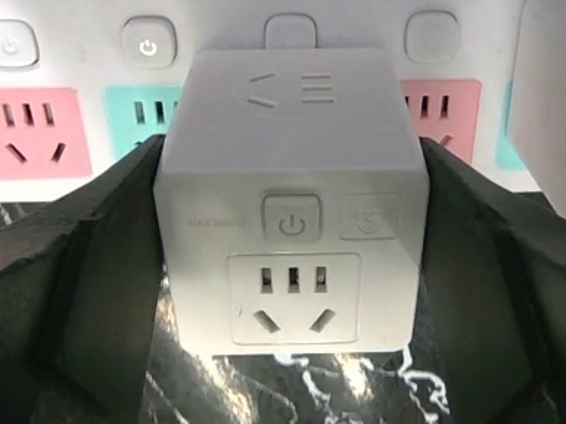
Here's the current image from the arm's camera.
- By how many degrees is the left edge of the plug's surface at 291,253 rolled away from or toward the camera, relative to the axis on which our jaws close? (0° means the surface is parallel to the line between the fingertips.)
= 1° toward the camera
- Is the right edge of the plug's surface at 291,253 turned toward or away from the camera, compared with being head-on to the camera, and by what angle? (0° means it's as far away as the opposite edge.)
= 1° away from the camera
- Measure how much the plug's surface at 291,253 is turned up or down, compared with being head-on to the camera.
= 40° down
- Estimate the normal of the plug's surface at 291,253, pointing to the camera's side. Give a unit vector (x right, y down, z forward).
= x=0.00, y=0.59, z=-0.80
